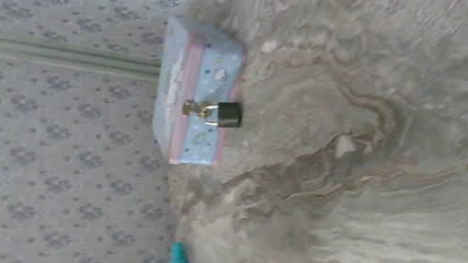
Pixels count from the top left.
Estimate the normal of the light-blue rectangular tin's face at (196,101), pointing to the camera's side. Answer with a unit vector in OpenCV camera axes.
x=0.37, y=0.42, z=-0.83

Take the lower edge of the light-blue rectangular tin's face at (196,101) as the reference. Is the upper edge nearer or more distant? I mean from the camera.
Nearer.

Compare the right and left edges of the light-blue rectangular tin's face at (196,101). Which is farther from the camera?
The right edge.

